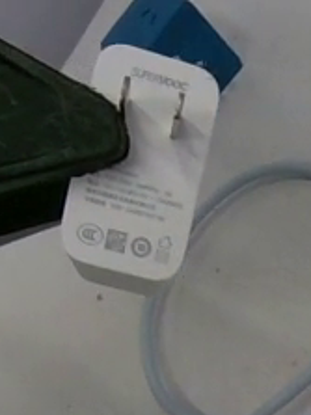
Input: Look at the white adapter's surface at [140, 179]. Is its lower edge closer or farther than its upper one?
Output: closer
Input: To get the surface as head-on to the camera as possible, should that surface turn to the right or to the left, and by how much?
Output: turn it 3 degrees right
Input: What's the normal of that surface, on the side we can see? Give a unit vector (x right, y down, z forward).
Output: (-0.02, -0.18, -0.98)
